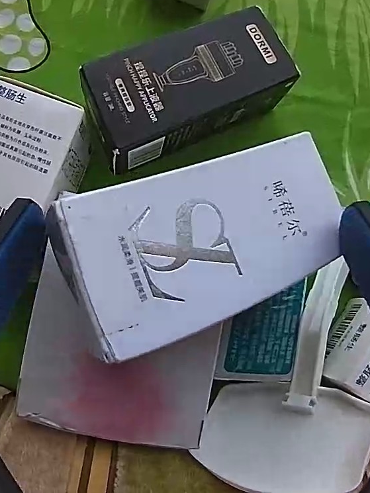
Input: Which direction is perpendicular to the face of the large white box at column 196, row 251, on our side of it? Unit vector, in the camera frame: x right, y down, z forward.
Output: (0.22, -0.15, -0.96)
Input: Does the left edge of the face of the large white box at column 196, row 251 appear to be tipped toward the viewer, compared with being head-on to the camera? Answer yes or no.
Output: Yes
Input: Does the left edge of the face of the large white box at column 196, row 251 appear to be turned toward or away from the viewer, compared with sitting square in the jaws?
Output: Toward the viewer
